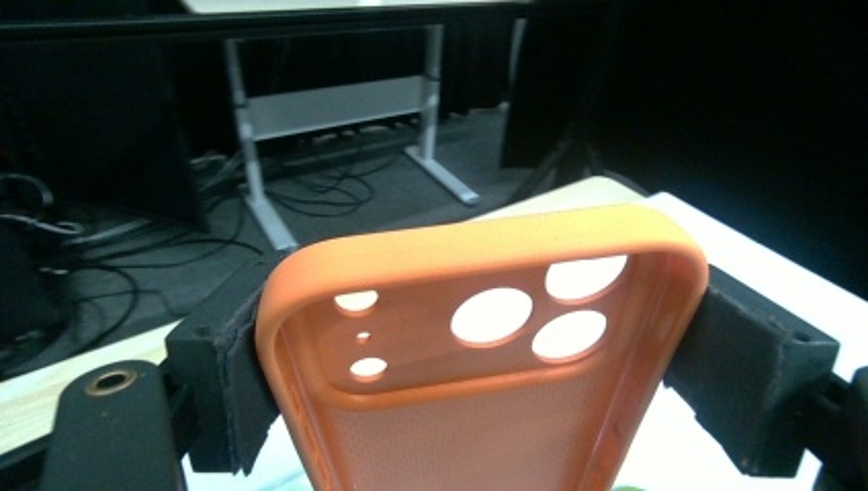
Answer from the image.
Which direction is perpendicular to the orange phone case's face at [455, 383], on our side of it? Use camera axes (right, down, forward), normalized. [0.14, 0.53, -0.83]
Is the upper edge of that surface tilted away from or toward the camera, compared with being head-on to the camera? toward
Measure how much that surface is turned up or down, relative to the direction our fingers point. 15 degrees down
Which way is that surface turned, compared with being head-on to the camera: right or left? right
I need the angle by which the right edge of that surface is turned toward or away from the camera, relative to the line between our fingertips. 8 degrees away
